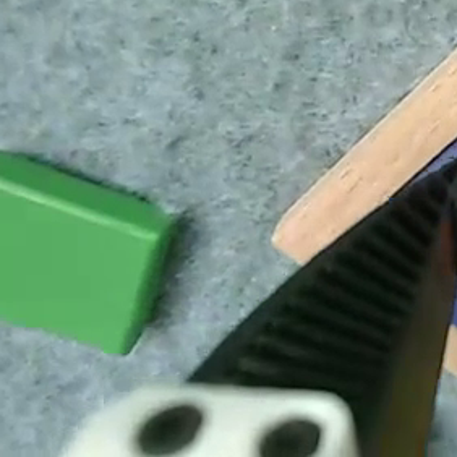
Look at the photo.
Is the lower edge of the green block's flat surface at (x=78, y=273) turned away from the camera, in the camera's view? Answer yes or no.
yes
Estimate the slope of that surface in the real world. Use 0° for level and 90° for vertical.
1 degree
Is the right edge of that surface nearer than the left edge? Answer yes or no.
yes
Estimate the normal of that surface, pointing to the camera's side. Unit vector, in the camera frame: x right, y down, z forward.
[-0.33, 0.58, -0.75]
